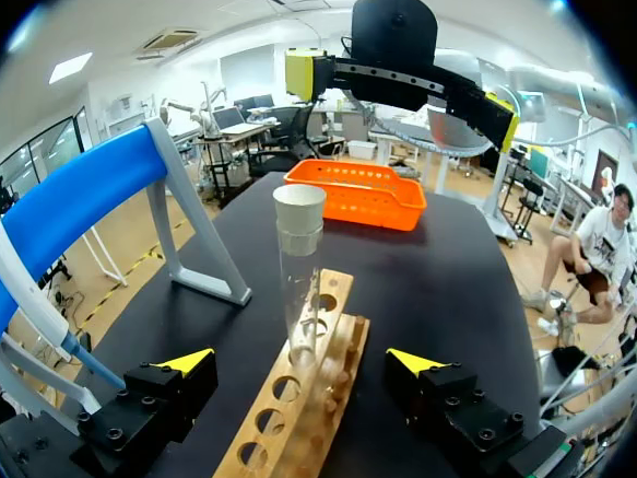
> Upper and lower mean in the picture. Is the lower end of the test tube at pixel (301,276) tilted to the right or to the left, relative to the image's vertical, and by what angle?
right by 1°
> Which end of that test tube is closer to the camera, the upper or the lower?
upper
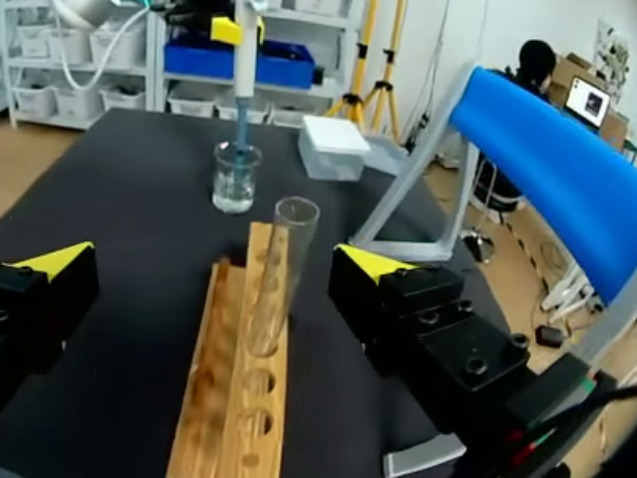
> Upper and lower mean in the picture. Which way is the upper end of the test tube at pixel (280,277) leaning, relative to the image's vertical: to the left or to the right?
right
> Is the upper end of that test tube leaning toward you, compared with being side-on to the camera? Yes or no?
yes
